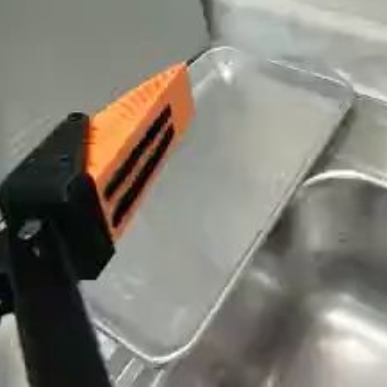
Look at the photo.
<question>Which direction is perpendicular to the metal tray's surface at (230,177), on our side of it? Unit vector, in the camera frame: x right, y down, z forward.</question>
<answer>x=-0.25, y=-0.56, z=-0.79</answer>
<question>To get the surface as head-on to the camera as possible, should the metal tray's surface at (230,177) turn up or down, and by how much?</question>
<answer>turn it 36° down</answer>
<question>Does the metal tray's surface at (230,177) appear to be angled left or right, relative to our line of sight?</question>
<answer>left</answer>
